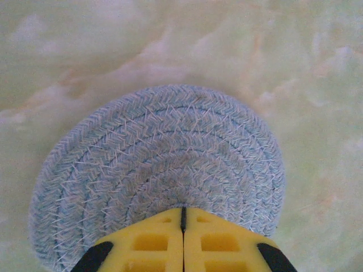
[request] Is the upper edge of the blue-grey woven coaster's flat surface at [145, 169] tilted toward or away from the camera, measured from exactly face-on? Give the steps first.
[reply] Normal (right, down, forward): (0.26, 0.22, -0.94)
Result: toward the camera
